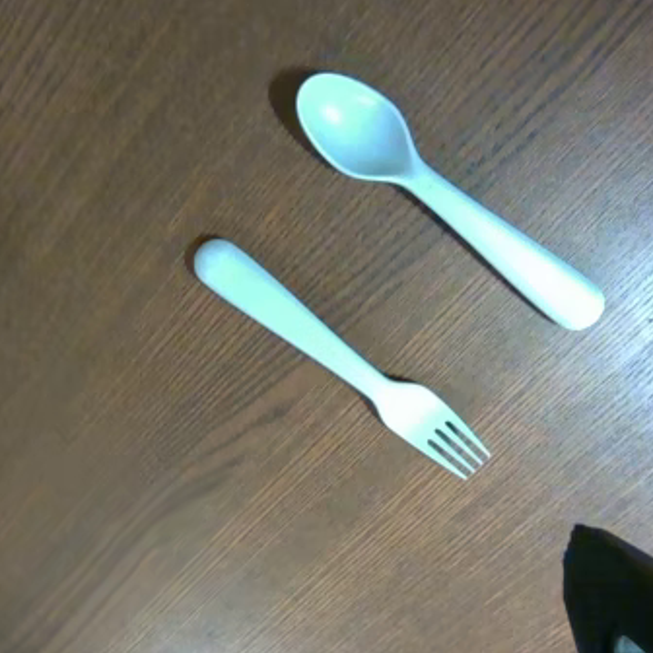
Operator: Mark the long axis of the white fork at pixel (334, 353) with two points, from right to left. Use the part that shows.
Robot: (481, 466) and (198, 249)
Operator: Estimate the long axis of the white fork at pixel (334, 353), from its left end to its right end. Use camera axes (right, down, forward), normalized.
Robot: x=0.77, y=0.60, z=0.21
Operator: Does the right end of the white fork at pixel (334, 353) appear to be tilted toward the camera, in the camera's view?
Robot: Nope.
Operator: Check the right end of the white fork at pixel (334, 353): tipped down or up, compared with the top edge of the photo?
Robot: Down.
